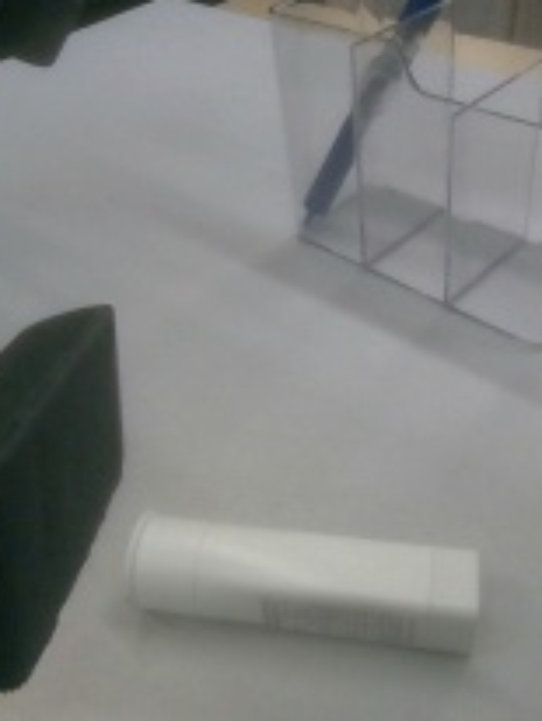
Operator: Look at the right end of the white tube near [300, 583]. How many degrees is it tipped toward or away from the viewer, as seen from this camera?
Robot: 7° toward
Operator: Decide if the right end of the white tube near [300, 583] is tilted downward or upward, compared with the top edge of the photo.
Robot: Down
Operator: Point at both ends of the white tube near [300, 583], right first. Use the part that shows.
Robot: [477, 609] and [127, 557]
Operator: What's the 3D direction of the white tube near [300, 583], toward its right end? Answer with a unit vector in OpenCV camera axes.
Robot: x=0.98, y=0.10, z=-0.19
